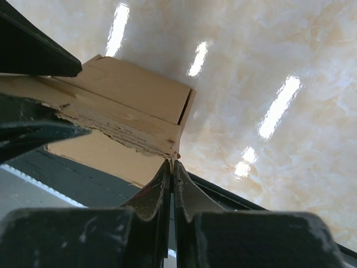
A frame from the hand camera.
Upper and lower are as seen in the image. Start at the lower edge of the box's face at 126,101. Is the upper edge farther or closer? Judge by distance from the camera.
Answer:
farther
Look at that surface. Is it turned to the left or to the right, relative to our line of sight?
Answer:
right
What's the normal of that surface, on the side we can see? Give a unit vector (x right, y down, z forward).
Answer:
x=0.33, y=-0.84, z=-0.43
